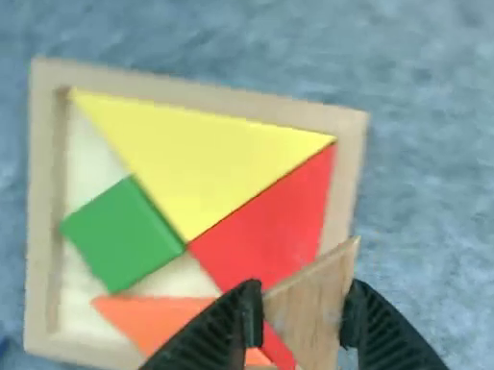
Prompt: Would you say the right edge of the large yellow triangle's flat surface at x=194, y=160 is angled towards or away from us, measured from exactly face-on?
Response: Towards

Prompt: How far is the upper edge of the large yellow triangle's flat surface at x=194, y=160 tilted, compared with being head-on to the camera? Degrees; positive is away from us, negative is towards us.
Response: -4

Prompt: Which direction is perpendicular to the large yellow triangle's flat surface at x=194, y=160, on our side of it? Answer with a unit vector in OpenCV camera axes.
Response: x=-0.22, y=0.12, z=-0.97

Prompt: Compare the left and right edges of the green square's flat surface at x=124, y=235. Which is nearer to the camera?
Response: Right

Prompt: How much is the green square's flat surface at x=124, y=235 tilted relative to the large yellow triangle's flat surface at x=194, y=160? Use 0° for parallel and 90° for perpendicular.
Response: 1°

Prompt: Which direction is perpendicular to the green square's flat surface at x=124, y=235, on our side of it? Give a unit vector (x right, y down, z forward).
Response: x=-0.23, y=0.12, z=-0.97

